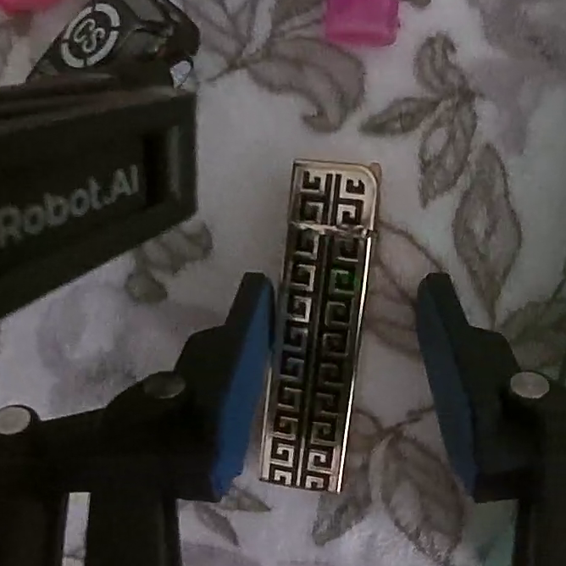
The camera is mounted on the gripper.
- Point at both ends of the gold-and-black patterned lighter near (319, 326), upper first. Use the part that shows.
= (340, 160) and (299, 490)
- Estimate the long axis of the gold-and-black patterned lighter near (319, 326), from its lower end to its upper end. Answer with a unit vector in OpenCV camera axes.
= (0.12, -0.99, -0.10)
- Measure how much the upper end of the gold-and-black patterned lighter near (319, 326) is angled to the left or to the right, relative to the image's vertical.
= right by 7°
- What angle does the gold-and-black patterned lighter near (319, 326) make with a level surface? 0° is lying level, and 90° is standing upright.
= 1°
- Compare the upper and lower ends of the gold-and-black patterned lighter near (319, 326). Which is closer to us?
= upper
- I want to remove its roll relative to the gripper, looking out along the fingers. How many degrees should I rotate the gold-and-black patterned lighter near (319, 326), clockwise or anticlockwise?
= turn it anticlockwise by 7°
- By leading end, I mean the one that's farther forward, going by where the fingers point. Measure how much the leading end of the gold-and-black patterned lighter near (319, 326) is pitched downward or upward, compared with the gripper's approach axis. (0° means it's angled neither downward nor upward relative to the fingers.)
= up by 66°
